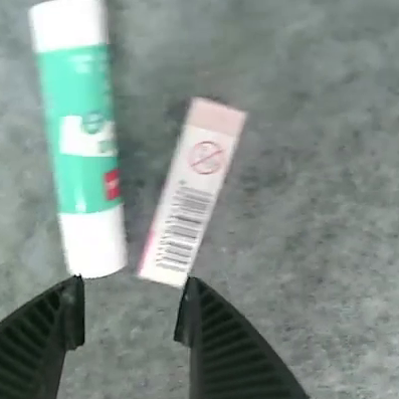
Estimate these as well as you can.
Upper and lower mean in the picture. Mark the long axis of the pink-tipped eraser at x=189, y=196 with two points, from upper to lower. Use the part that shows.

x=219, y=103 and x=160, y=284

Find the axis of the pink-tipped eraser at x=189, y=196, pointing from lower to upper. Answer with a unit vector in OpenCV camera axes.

(0.31, -0.95, -0.07)

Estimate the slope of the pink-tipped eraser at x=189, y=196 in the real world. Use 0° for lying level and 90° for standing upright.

7°

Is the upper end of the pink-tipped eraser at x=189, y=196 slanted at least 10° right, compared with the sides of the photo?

Yes

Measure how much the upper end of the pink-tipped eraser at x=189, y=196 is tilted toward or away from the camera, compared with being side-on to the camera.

4° toward the camera

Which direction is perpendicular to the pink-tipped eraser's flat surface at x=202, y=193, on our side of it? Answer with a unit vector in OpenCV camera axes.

(0.26, 0.14, -0.96)

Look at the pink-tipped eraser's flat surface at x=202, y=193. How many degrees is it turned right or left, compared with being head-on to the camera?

15° right

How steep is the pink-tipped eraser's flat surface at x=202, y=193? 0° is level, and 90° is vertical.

9°

